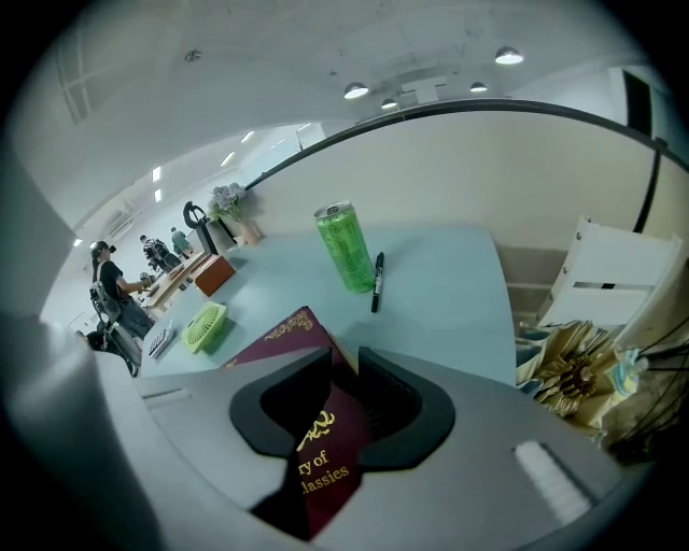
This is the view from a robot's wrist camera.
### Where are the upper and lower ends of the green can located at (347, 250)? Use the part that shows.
(330, 204) and (363, 294)

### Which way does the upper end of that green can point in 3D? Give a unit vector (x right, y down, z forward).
[-0.31, -0.73, -0.60]

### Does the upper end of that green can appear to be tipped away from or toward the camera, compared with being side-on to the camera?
Toward.

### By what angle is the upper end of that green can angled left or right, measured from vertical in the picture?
20 degrees left.

